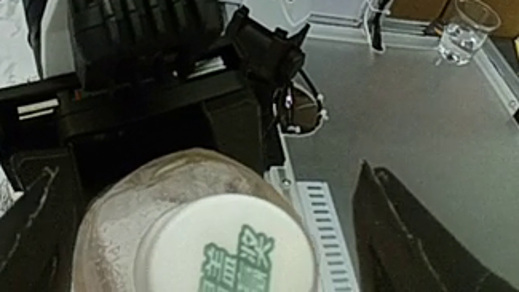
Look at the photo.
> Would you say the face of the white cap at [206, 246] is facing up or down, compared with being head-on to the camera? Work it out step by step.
Normal (right, down, forward): (0.04, -0.47, -0.88)
Result: up
